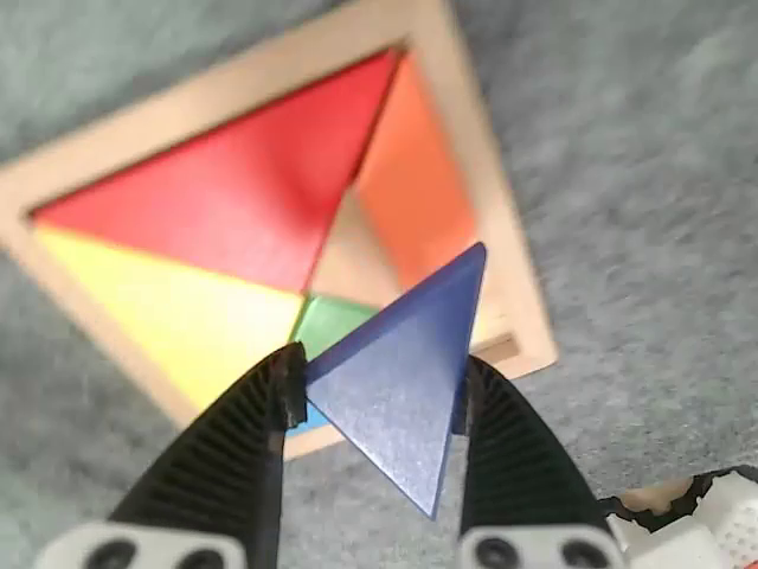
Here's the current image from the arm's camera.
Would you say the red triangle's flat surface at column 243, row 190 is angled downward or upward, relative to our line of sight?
Down
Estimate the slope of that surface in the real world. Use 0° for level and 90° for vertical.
2°
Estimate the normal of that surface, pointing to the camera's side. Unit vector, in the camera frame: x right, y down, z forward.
x=0.06, y=0.60, z=-0.80
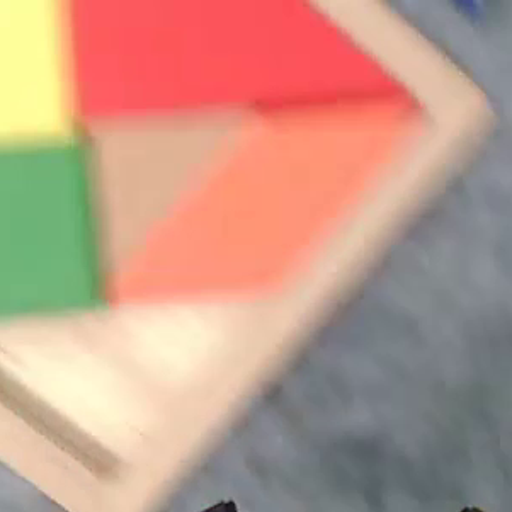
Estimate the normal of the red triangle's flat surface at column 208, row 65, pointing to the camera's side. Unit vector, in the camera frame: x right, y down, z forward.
x=0.02, y=-0.13, z=-0.99
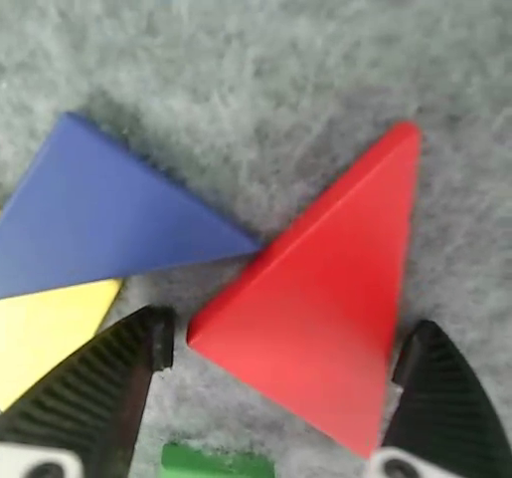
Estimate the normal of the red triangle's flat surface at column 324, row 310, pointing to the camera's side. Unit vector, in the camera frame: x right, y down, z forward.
x=0.10, y=0.51, z=-0.85
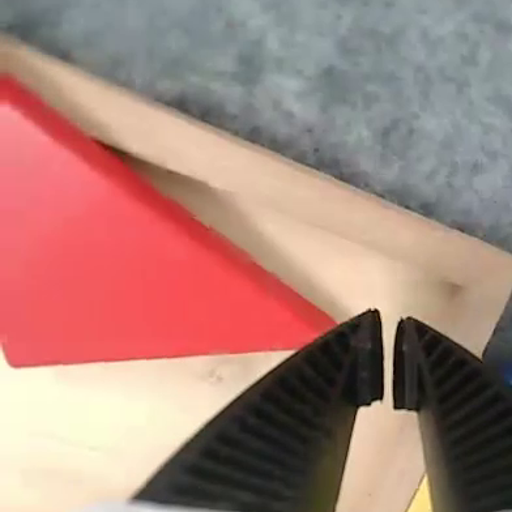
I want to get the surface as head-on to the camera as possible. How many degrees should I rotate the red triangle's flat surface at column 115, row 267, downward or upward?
Turn it 27° up
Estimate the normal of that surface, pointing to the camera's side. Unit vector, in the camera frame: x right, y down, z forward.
x=-0.15, y=0.41, z=-0.90
